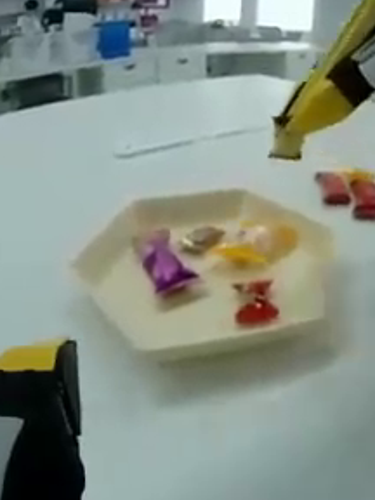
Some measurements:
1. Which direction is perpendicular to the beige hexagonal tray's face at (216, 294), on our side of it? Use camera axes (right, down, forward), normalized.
x=-0.08, y=-0.81, z=-0.59
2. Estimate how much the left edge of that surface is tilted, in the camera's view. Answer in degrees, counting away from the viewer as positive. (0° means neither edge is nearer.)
4
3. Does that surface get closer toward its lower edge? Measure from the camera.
Yes.
